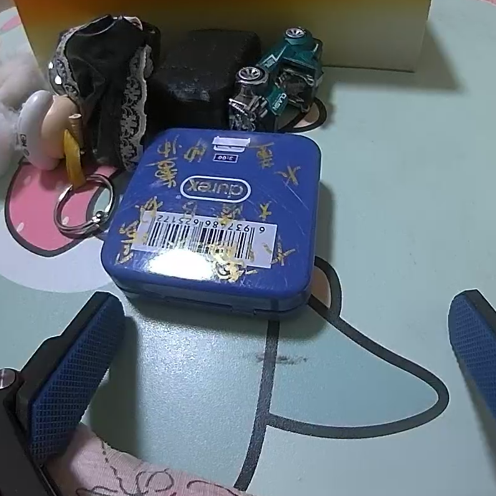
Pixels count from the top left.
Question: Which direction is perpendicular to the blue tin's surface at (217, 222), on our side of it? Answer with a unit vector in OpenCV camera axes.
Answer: x=-0.09, y=-0.50, z=-0.86

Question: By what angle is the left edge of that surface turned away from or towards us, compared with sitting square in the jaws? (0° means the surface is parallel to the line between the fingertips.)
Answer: 1 degree away from us.

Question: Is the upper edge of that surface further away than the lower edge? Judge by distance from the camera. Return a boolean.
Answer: True

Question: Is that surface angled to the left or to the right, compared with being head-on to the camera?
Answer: To the left.

